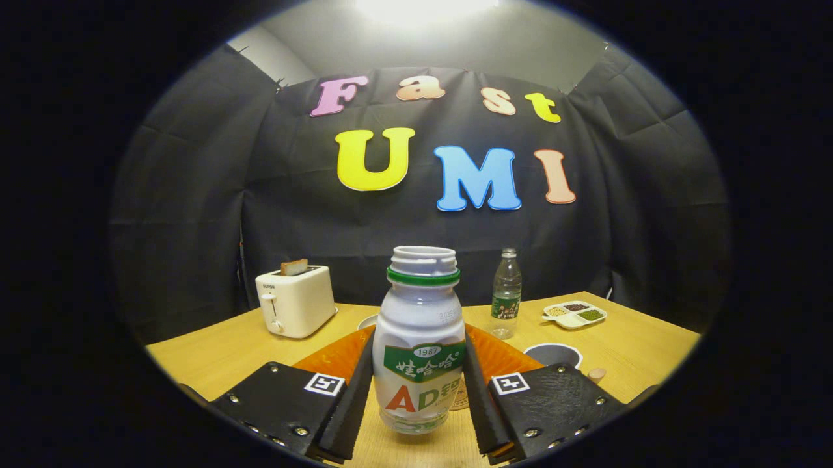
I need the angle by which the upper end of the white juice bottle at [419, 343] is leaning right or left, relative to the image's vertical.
right by 2 degrees
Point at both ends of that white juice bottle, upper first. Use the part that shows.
[422, 246] and [416, 434]
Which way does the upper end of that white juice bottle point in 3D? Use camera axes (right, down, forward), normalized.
(0.03, -0.99, 0.15)
